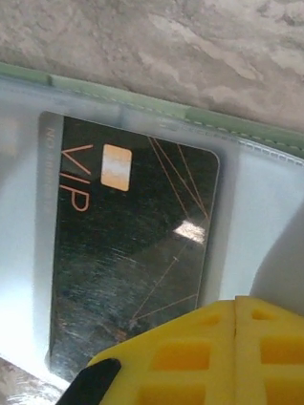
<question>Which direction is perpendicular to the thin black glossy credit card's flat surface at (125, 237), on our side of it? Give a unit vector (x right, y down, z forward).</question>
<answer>(-0.54, 0.24, -0.80)</answer>
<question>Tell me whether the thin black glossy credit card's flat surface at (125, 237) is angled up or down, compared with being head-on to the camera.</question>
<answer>down</answer>
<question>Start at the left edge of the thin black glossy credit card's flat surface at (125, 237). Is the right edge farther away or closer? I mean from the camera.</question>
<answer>closer</answer>
